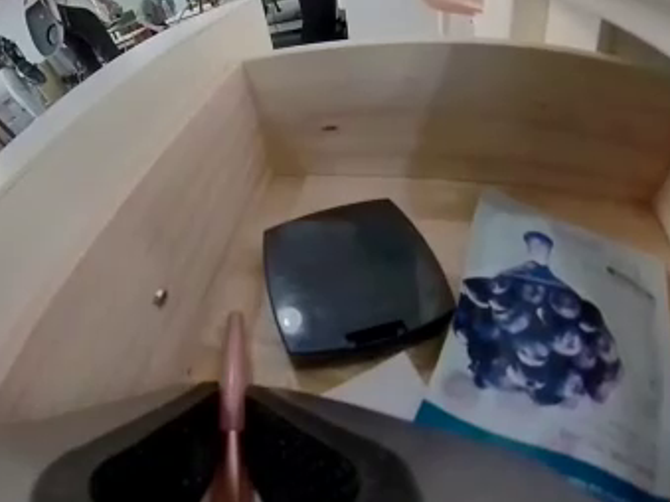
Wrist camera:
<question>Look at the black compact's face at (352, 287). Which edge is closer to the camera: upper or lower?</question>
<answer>The lower edge.</answer>
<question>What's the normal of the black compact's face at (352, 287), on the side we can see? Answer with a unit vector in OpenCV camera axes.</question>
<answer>(-0.05, -0.60, -0.80)</answer>
